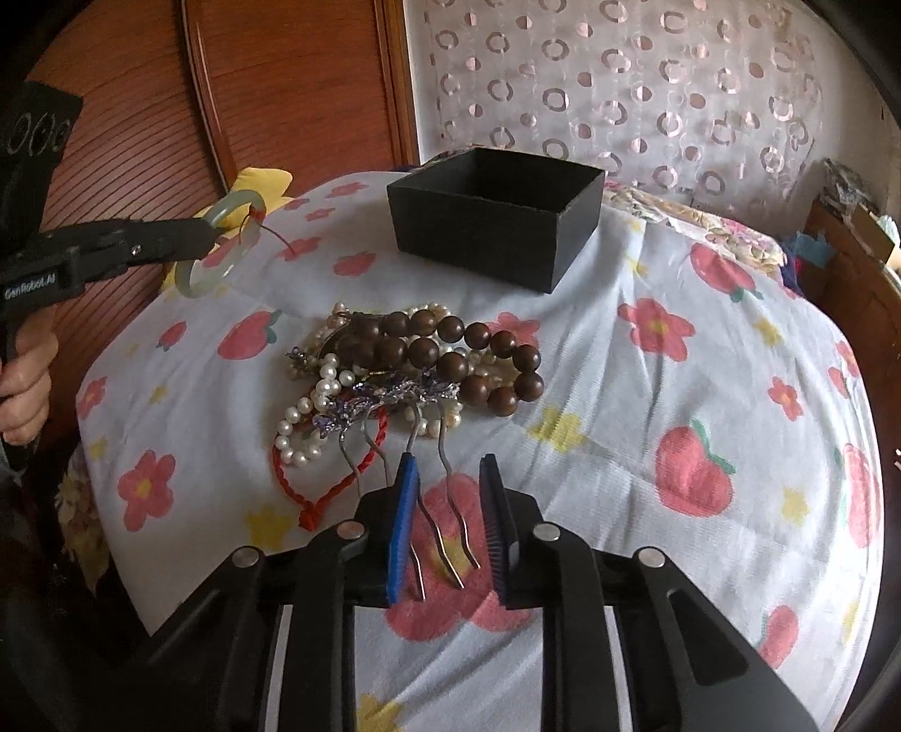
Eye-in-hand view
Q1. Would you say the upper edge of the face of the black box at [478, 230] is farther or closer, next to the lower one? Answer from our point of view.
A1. closer

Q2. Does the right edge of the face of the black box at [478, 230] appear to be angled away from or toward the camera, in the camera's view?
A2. toward

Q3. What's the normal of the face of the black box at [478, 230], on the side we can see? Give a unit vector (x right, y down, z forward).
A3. [-0.56, 0.65, -0.51]

